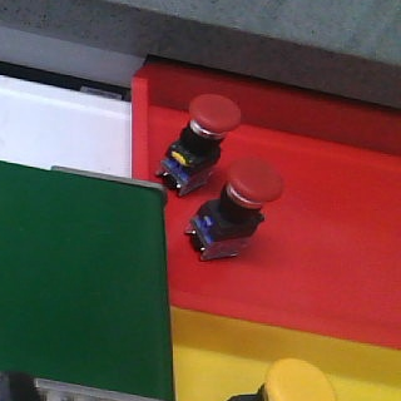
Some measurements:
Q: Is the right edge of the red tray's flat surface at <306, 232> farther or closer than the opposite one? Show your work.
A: Normal (right, down, forward): x=0.37, y=-0.65, z=-0.66
Result: Farther.
